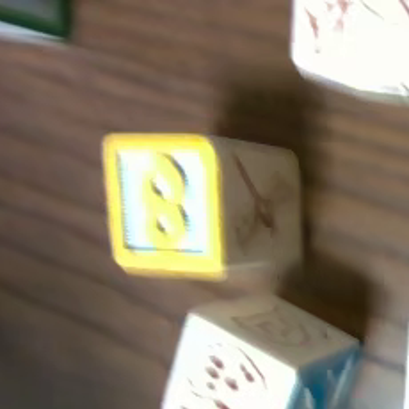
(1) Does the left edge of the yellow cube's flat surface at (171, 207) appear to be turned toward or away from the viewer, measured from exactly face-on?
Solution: away
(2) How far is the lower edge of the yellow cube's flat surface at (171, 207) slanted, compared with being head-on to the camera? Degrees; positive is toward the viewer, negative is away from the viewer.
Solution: 1
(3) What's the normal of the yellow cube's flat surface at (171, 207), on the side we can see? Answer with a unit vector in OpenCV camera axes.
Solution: x=-0.63, y=-0.02, z=-0.77
